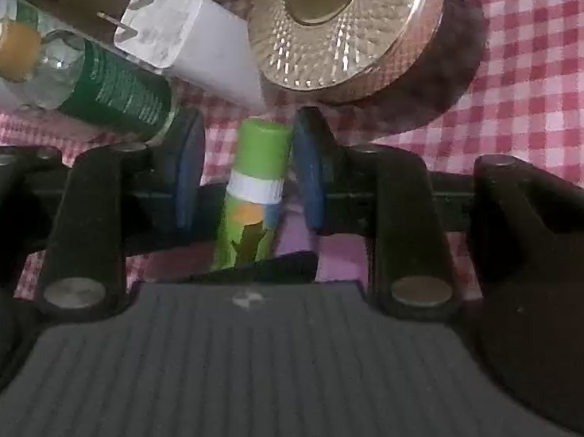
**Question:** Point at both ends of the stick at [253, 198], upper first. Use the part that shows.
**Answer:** [272, 119] and [234, 276]

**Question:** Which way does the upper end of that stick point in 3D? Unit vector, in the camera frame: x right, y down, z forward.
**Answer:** x=0.22, y=-0.97, z=-0.06

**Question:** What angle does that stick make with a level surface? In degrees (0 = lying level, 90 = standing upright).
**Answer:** 4 degrees

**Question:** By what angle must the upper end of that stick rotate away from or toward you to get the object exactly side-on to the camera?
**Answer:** Turn it away from me by 3 degrees

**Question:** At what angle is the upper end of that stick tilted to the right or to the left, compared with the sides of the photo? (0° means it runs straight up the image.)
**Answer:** Right by 13 degrees

